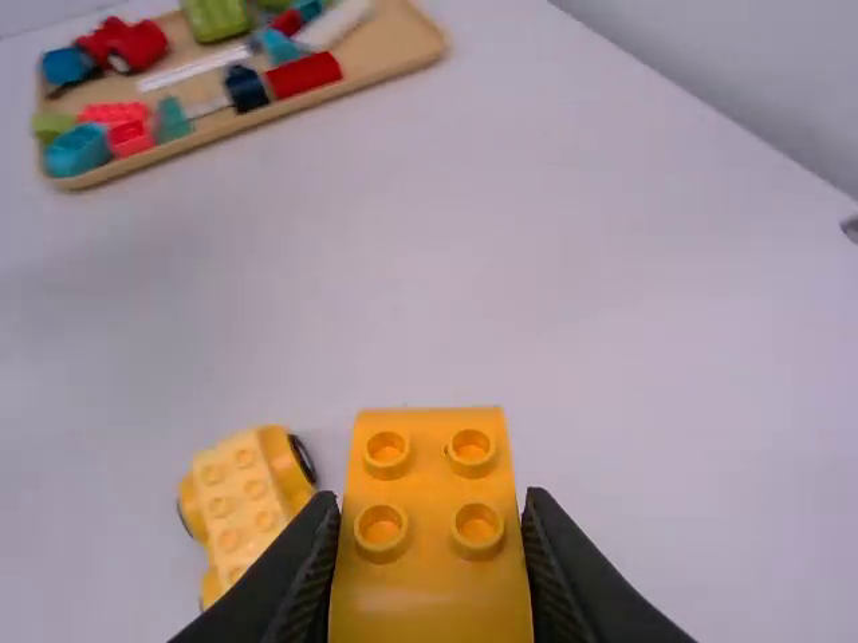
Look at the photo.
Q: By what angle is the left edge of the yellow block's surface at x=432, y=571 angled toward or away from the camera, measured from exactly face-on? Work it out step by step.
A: Normal (right, down, forward): (-0.01, -0.72, -0.70)
Result: 0°
